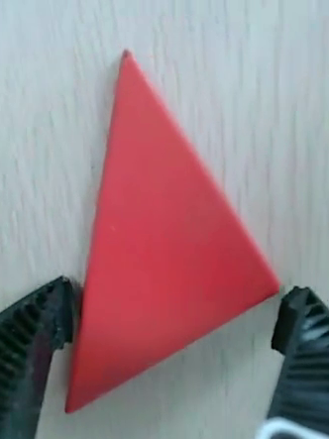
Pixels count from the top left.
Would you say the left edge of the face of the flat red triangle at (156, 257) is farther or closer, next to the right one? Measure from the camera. Closer
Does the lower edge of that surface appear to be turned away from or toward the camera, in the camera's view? Away from the camera
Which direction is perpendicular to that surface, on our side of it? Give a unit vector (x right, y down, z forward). (0.18, 0.28, -0.94)
